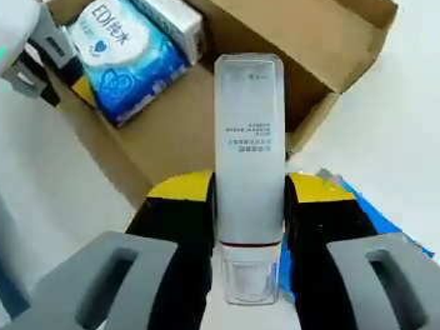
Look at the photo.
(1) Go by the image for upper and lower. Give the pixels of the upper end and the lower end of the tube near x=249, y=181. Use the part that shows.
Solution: x=245, y=53 and x=251, y=305
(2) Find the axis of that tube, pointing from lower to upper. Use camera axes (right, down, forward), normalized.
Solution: x=-0.03, y=-0.98, z=-0.20
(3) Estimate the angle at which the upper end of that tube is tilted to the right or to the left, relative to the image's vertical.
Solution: 1° to the left
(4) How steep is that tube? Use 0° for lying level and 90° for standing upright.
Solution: 22°
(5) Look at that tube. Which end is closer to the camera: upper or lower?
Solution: the upper end
